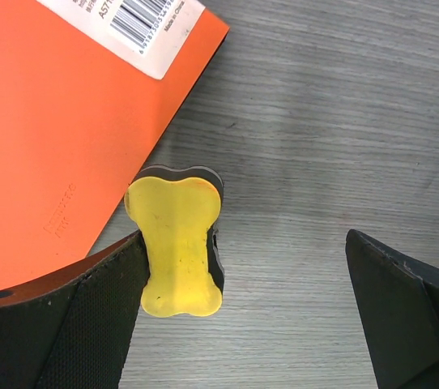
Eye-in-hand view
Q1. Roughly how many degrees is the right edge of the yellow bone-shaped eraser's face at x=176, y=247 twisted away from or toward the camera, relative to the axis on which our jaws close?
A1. Away by 4 degrees.

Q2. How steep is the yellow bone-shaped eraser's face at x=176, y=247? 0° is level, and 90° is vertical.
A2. 9 degrees.

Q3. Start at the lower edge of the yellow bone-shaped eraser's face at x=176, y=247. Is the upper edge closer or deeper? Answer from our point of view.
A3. Closer.

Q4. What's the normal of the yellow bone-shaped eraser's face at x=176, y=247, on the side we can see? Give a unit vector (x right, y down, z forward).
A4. x=-0.03, y=0.38, z=-0.92

